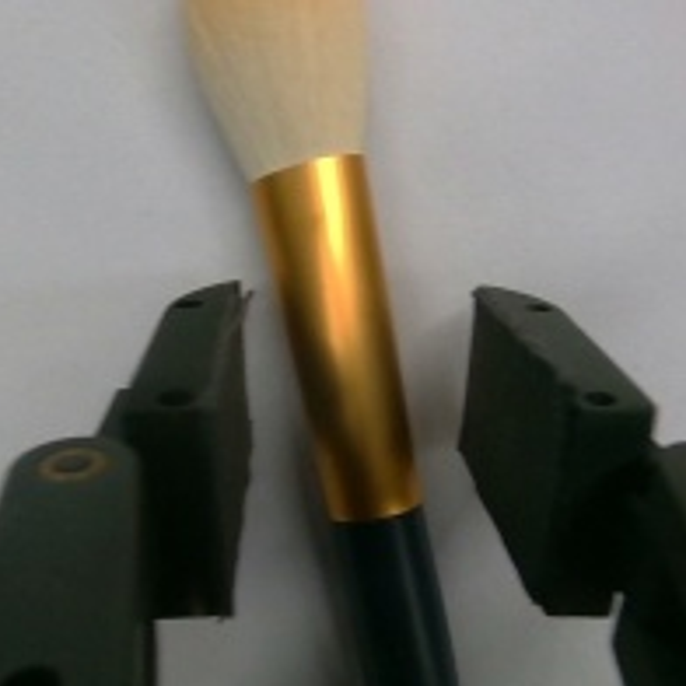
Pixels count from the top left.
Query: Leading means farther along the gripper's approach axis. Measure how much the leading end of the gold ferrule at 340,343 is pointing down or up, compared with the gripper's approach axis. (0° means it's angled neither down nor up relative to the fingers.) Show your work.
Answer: Ends: upper 301,162; lower 377,518
Axis, lower to upper (right, down, forward): (-0.21, -0.97, 0.08)
Fingers: (-0.04, -0.20, 0.98)
Result: up by 73°
